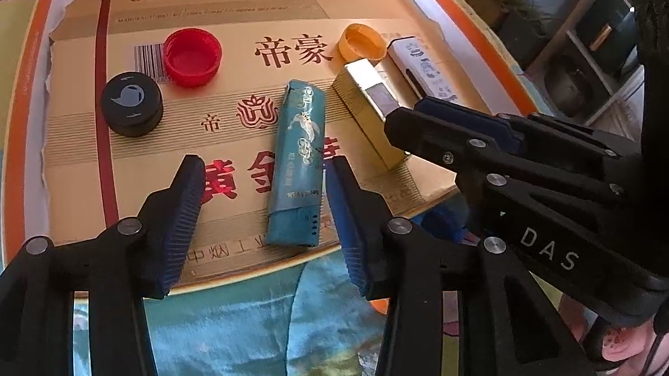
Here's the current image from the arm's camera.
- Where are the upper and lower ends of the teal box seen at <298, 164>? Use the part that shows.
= <304, 80> and <291, 246>
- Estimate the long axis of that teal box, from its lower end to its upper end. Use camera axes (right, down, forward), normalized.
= (0.02, -0.94, 0.34)
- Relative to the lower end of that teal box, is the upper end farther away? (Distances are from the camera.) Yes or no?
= yes
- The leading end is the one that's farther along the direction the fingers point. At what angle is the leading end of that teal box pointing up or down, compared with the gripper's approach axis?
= up by 36°
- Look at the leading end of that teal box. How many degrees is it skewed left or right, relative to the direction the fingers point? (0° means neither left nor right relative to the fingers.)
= right by 9°
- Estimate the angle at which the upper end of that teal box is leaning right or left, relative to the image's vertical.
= right by 5°
